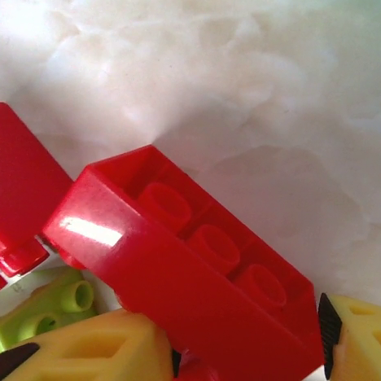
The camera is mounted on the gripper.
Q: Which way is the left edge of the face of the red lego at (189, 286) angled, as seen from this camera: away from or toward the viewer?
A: away
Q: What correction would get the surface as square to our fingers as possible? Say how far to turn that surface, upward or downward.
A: turn it 12° down
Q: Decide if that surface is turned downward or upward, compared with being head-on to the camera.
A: down
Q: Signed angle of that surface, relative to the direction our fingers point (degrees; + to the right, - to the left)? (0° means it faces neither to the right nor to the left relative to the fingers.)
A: -1
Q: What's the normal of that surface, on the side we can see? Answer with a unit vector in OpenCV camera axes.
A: (-0.20, 0.24, -0.95)
